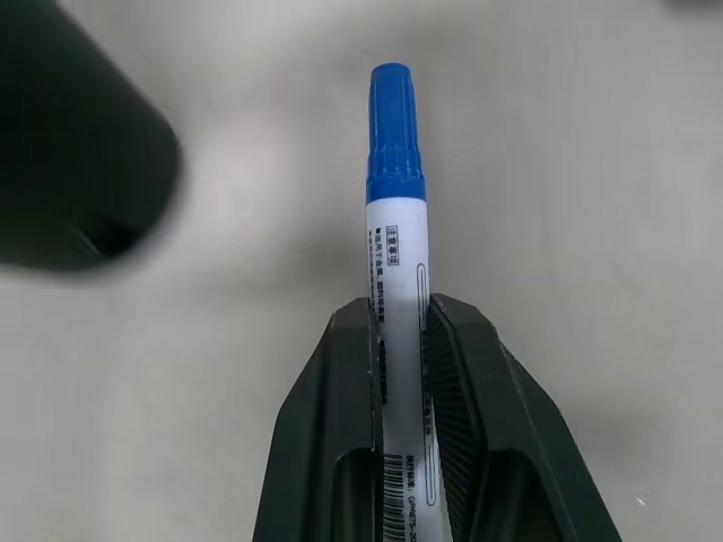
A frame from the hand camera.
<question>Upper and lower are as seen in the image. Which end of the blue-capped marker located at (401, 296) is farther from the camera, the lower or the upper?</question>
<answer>Upper.</answer>
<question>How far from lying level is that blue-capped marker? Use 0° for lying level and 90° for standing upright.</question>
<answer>2 degrees.</answer>
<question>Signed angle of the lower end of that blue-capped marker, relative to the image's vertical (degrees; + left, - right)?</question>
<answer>-3</answer>
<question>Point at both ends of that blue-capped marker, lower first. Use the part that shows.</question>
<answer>(415, 541) and (387, 63)</answer>
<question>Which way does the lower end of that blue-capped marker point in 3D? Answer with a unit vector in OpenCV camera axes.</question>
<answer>x=0.04, y=0.98, z=-0.18</answer>
